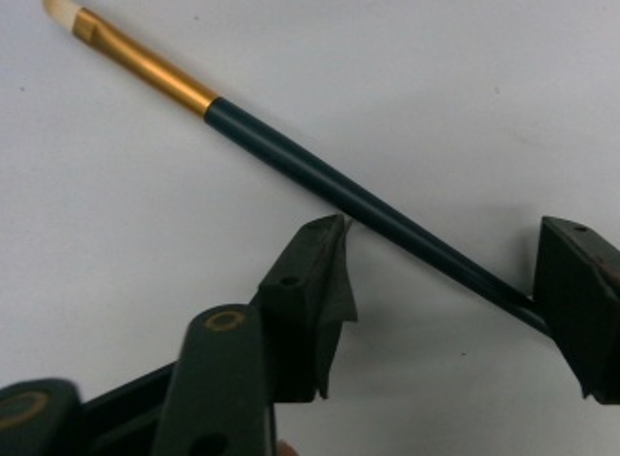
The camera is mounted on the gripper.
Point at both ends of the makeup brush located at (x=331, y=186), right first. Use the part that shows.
(x=550, y=327) and (x=45, y=0)
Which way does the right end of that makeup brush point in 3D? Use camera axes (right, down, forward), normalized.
(0.84, 0.54, -0.09)
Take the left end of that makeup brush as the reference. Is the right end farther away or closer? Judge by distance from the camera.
closer
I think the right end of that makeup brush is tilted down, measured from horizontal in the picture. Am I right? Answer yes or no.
yes
